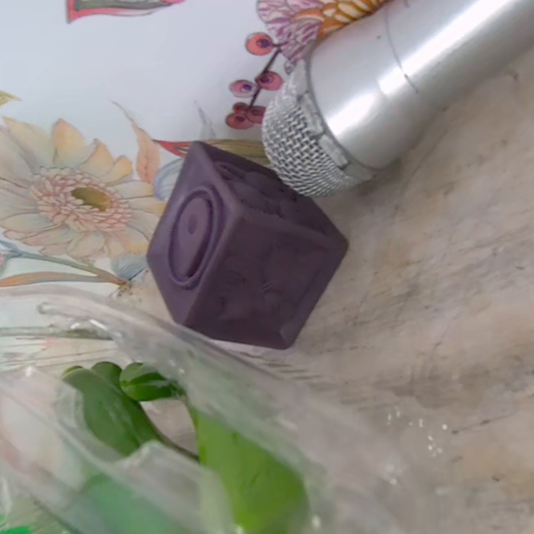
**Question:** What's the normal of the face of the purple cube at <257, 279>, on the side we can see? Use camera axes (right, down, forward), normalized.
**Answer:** x=0.34, y=0.55, z=-0.76

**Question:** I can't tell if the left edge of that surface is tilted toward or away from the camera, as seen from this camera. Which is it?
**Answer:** toward the camera

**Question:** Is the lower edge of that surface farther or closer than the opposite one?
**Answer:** farther

